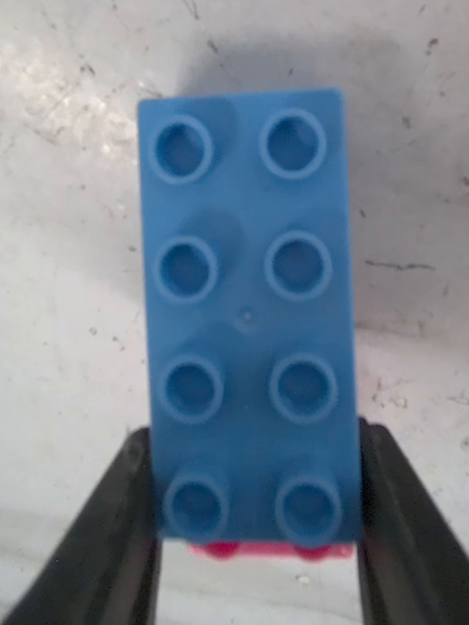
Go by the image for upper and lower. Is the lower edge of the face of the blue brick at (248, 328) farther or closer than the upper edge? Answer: farther
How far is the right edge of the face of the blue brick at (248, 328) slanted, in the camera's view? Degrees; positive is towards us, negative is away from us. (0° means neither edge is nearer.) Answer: 5
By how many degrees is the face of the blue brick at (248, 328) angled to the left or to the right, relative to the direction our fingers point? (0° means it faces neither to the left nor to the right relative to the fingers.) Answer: left by 3 deg
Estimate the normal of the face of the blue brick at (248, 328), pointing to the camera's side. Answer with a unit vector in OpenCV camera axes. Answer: (-0.10, 0.26, -0.96)
